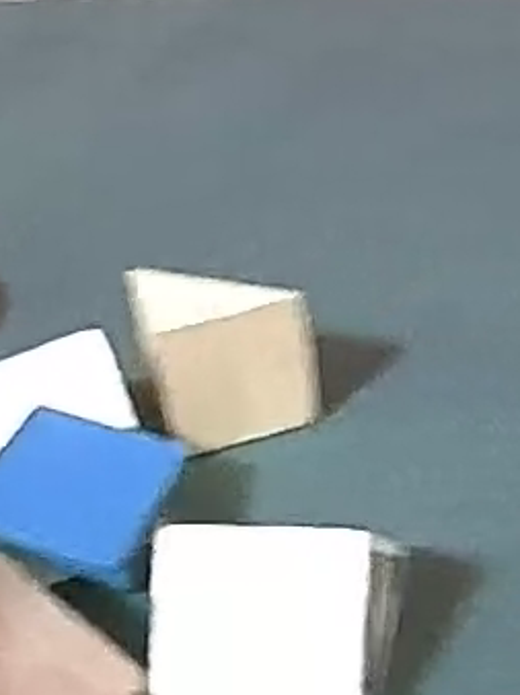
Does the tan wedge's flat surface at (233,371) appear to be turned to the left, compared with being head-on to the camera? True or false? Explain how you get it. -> Normal (right, down, forward): (0.27, 0.47, -0.84)
Result: false
